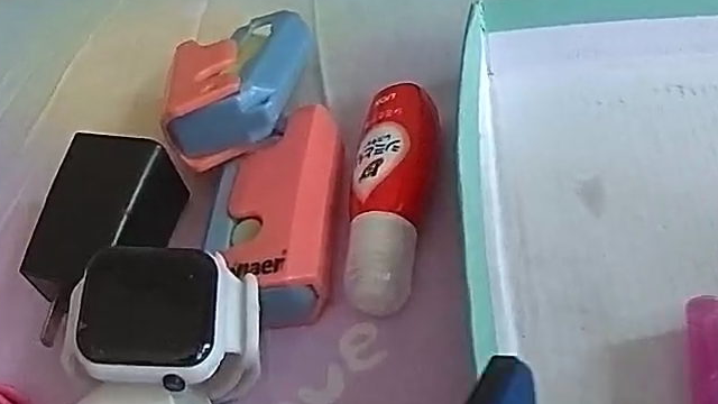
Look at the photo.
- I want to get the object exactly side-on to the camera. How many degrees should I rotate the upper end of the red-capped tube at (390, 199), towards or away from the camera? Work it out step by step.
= Ends: upper (410, 81); lower (377, 318)
Axis, lower to upper (right, down, forward): x=0.14, y=-0.83, z=0.54
Result: Turn it 34 degrees towards the camera.
